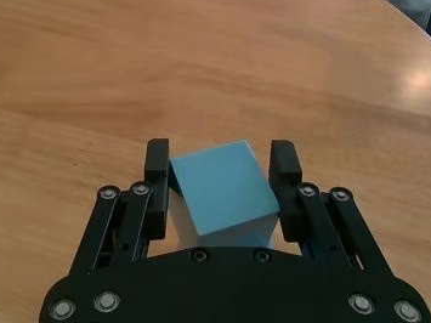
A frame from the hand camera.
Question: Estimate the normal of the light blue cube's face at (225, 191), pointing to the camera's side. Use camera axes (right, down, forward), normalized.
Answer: (0.04, -0.56, -0.83)

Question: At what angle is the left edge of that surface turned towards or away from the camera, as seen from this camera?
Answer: 4° towards.

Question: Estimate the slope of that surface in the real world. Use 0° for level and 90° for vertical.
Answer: 7°.

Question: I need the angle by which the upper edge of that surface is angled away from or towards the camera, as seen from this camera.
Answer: 31° away.

